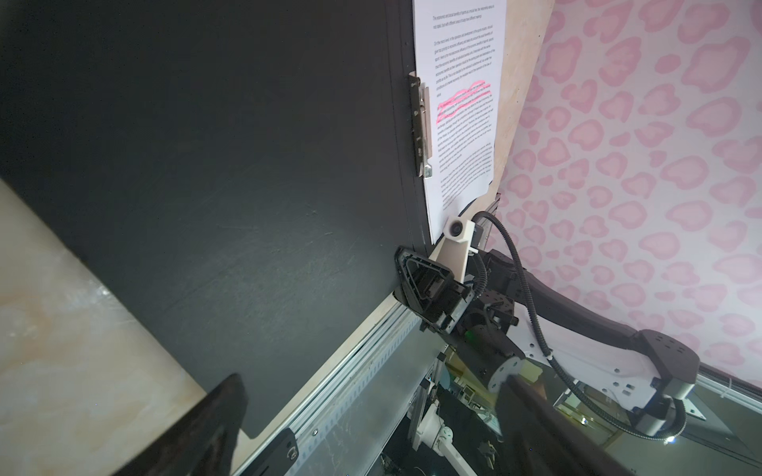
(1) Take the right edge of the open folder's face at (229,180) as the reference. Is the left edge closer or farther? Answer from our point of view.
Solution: Closer
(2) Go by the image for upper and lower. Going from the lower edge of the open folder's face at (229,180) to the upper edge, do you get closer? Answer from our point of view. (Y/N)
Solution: Y
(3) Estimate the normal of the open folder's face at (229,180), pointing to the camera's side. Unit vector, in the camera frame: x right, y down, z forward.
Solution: (0.78, 0.37, -0.51)
